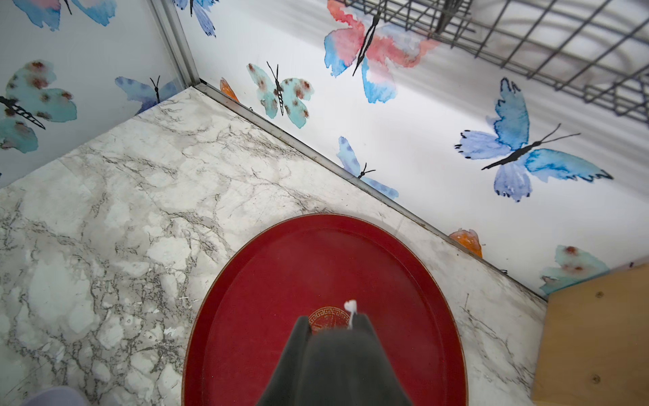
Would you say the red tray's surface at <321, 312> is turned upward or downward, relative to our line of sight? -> Upward.
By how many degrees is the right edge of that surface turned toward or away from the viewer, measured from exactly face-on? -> 5° away from the viewer.
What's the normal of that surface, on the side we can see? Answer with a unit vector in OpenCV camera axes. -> [0.10, -0.54, -0.83]
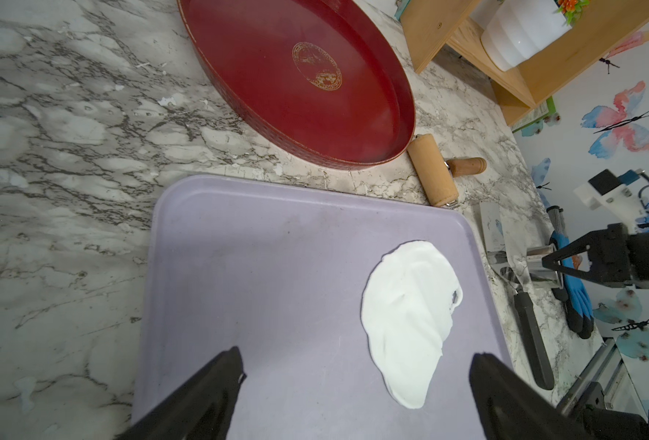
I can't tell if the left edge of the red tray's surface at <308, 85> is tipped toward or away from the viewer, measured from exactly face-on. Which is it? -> Toward the viewer.
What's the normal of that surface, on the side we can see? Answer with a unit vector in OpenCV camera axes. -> [0.43, -0.36, -0.83]
